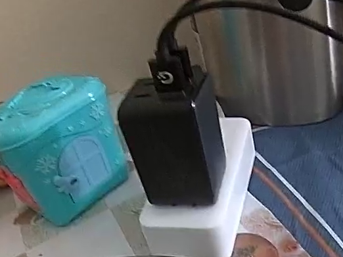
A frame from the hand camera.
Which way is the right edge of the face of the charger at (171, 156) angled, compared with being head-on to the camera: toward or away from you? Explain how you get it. Normal (right, down, forward): (-0.20, 0.55, -0.81)
Result: toward me
